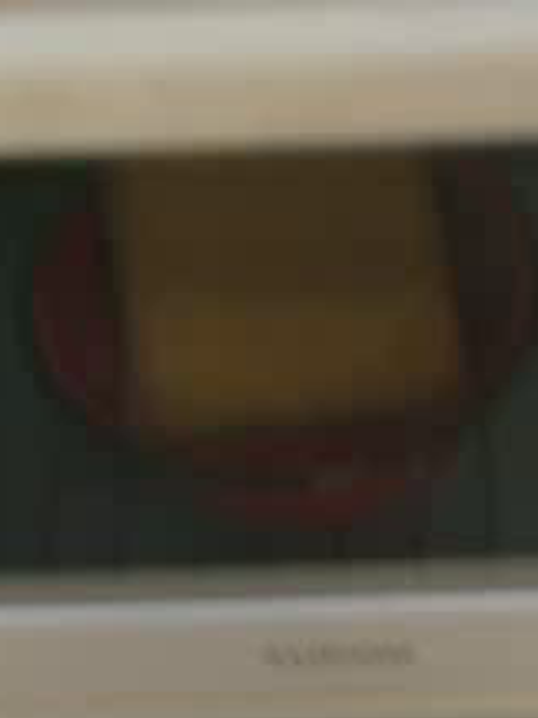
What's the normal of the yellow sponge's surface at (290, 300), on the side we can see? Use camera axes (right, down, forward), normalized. x=-0.07, y=0.70, z=-0.71
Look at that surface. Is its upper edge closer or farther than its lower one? closer
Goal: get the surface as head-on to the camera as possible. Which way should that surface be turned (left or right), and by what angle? turn it right by 5 degrees
